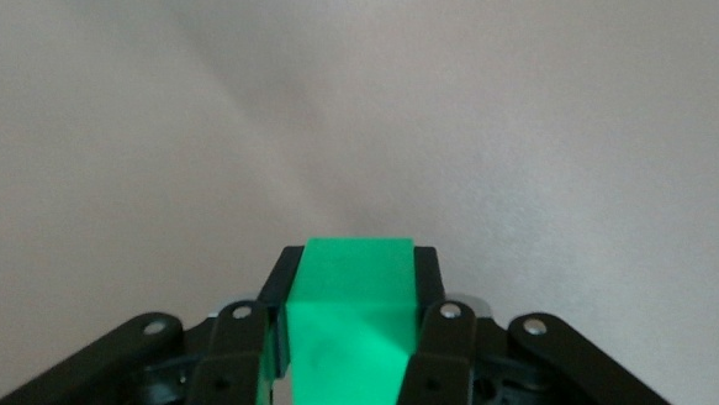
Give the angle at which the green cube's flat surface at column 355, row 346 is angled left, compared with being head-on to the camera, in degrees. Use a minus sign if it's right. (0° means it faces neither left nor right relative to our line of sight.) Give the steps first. Normal (right, down, forward): [-0.05, 0.38, -0.92]
Result: 4
